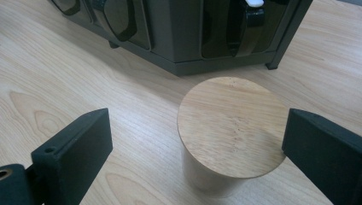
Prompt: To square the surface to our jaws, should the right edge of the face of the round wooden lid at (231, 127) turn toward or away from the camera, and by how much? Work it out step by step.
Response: Normal (right, down, forward): x=-0.01, y=-0.56, z=-0.83
Line between the fingertips: x=1.00, y=0.01, z=0.01
Result: Turn it away from the camera by 1°

